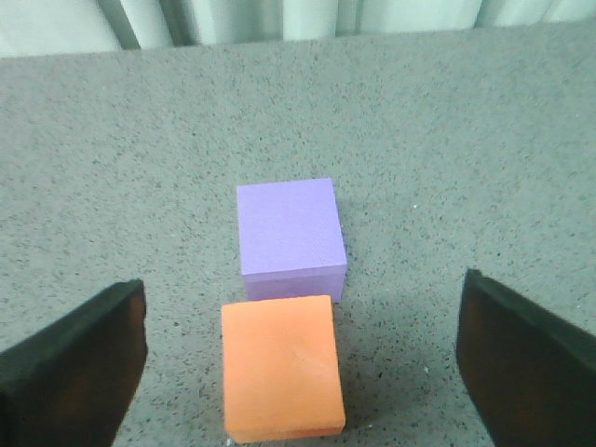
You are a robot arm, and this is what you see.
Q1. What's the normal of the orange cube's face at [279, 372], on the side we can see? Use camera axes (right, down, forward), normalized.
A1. [-0.02, -0.51, -0.86]

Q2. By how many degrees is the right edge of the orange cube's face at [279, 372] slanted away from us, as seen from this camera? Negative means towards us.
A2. -3

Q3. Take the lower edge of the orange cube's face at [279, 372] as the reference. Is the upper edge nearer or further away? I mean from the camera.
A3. Further away

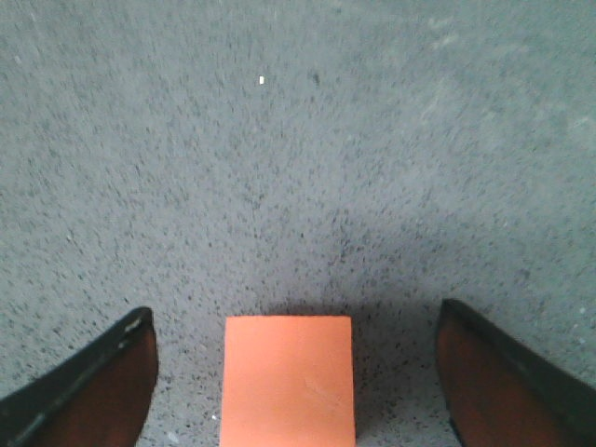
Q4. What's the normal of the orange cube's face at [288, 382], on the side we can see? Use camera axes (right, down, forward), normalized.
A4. [0.02, -0.40, -0.92]

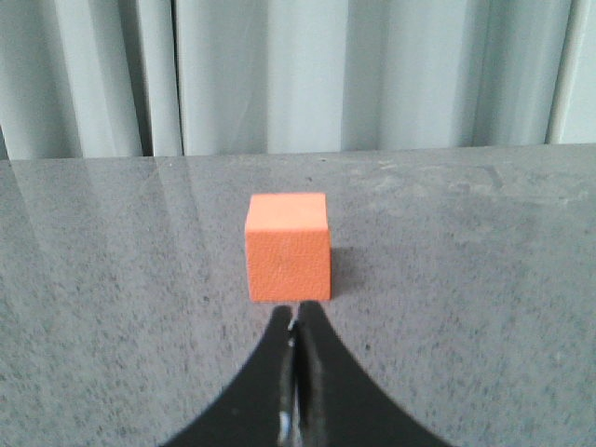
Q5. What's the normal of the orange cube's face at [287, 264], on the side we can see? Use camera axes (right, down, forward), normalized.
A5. [-0.01, 0.44, -0.90]

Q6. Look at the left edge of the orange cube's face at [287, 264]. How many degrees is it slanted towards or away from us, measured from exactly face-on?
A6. 2° away

